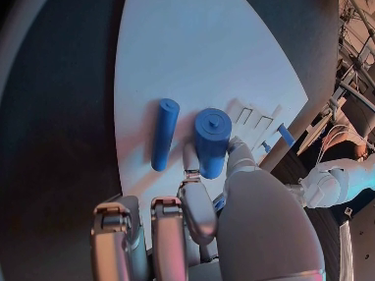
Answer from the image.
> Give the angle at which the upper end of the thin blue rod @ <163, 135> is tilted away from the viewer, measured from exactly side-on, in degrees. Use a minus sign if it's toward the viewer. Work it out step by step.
Ends: upper <171, 99>; lower <157, 171>
Axis, lower to upper (right, down, forward): [0.31, -0.74, -0.59]
Result: -40
